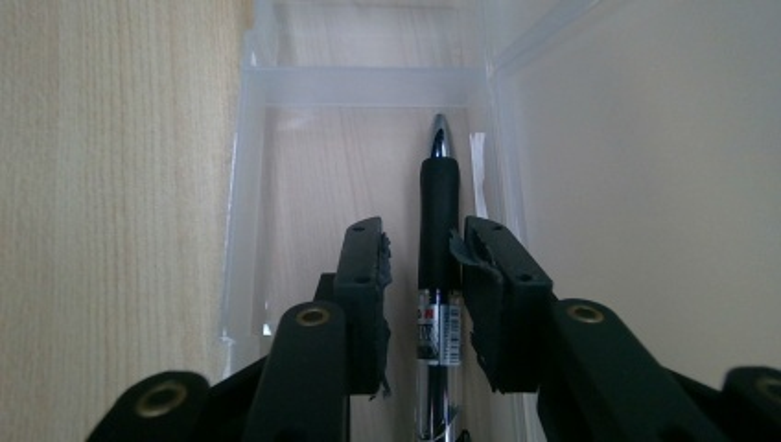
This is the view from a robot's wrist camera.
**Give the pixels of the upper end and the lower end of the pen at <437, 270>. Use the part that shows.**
<438, 115> and <436, 440>

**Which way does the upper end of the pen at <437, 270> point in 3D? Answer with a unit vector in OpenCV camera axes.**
x=0.03, y=-0.97, z=0.23

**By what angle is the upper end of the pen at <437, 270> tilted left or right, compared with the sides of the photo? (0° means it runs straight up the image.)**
0°

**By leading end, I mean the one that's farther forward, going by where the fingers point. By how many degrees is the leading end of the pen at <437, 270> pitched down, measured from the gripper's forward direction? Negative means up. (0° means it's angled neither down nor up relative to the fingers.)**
-59

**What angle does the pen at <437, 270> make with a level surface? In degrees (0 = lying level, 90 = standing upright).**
1°

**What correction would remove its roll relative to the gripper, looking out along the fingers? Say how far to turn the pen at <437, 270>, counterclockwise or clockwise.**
turn it counterclockwise by 2°

